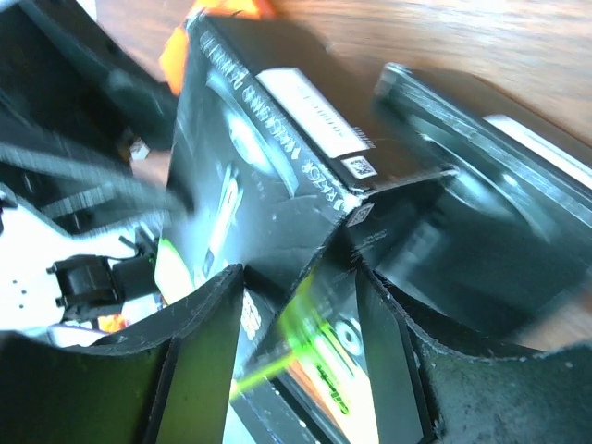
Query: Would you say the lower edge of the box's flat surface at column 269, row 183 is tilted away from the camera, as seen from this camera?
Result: yes
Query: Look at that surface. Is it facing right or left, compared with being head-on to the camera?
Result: left
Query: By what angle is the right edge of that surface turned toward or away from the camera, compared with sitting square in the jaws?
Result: toward by 49 degrees
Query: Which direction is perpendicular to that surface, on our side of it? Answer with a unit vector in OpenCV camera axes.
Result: x=-0.77, y=0.21, z=-0.60
